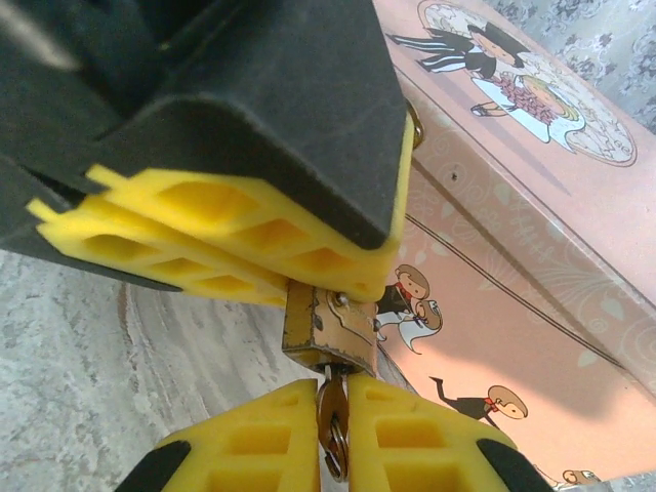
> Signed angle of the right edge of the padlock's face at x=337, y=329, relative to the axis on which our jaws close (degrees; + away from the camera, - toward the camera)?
47
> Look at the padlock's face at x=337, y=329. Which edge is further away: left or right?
the right edge
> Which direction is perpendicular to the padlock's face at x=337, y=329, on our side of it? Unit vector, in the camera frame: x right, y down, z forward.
[0.72, -0.19, -0.66]
